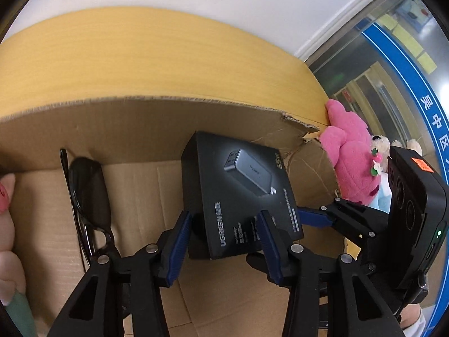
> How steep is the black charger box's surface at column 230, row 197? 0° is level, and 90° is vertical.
3°
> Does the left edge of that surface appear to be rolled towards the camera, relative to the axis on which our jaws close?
Yes
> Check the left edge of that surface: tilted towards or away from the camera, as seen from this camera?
Towards
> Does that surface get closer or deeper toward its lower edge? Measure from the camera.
Closer
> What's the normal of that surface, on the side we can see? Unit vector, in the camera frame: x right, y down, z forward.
(0.46, -0.41, -0.79)
